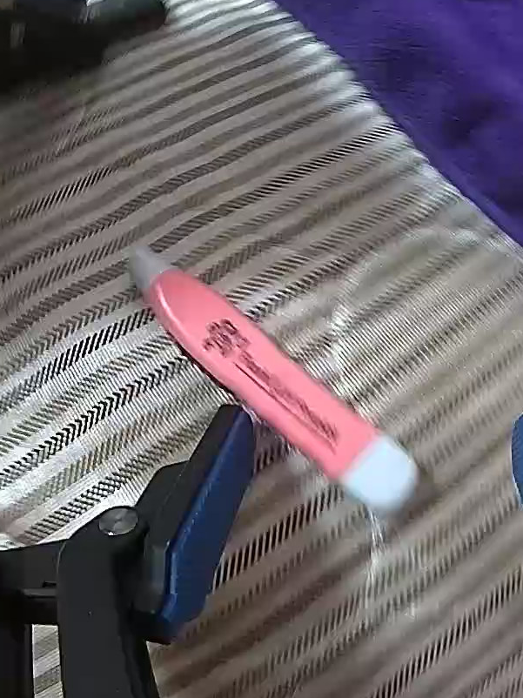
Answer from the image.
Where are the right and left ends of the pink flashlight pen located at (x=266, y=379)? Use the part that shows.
(x=409, y=498) and (x=132, y=251)
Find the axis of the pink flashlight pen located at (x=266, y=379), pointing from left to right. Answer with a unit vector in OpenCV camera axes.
(0.72, 0.64, -0.27)
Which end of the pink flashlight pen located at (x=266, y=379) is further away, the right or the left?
Left
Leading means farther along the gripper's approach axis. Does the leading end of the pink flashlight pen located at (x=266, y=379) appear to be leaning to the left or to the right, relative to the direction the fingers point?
Left
